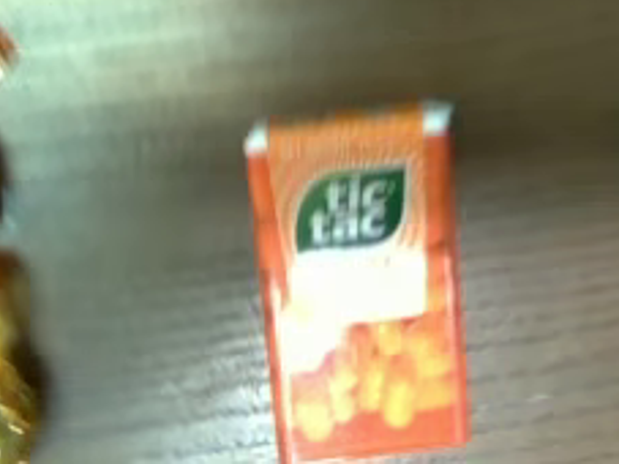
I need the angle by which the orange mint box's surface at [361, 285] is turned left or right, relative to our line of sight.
right by 5°
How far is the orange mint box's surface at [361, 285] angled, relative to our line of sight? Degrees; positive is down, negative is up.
20
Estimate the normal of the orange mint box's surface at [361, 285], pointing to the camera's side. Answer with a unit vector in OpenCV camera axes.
(0.03, 0.28, -0.96)
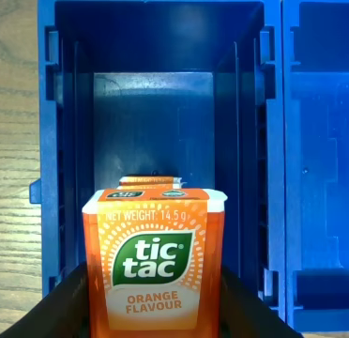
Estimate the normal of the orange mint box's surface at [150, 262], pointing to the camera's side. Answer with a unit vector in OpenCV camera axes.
(0.09, 0.11, -0.99)
